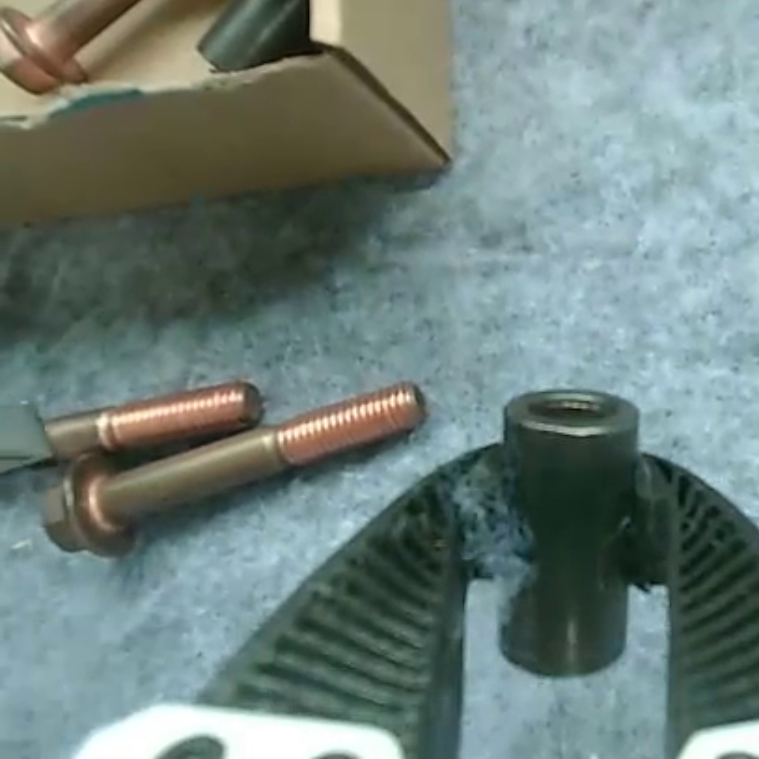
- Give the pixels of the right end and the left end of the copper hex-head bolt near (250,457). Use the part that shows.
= (424,398) and (43,525)
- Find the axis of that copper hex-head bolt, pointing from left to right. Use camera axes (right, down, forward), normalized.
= [0.90, -0.30, -0.31]
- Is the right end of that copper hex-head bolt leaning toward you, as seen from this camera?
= yes
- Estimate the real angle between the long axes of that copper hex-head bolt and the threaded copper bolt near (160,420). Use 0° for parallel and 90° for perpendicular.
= 9°
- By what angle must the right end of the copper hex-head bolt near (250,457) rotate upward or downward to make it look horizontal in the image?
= turn it 18° down
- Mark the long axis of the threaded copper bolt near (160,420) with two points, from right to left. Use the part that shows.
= (262,402) and (47,440)
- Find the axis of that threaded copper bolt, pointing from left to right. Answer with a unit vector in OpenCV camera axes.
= [0.94, -0.16, -0.30]
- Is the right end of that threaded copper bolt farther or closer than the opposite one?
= closer
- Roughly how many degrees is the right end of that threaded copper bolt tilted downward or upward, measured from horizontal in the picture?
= 10° up
